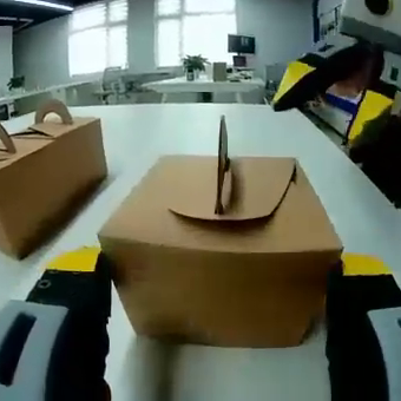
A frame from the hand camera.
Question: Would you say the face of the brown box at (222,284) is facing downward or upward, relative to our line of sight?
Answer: downward

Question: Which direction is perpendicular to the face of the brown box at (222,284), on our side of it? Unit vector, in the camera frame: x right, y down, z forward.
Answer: (-0.15, 0.50, -0.85)

